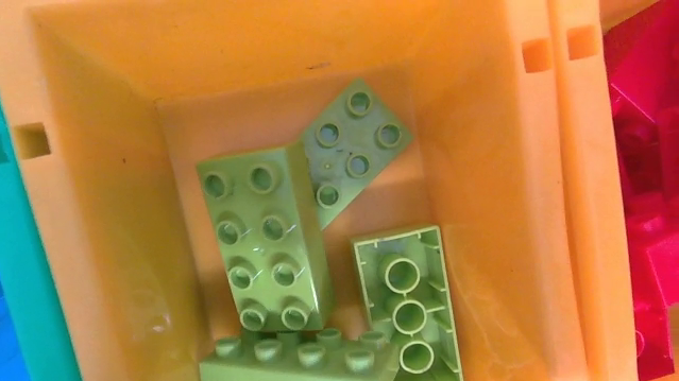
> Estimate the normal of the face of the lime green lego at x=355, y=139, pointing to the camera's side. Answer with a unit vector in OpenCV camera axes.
x=0.05, y=0.02, z=-1.00
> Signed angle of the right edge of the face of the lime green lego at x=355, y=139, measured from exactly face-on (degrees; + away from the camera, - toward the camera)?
5
